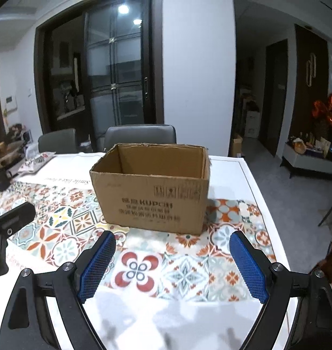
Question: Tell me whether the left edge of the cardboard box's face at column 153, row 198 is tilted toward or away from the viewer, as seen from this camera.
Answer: Away.

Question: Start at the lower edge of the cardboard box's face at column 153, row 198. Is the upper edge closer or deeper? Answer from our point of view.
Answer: Closer.

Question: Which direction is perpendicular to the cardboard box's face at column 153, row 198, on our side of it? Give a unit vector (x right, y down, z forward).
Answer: x=-0.18, y=0.54, z=-0.82

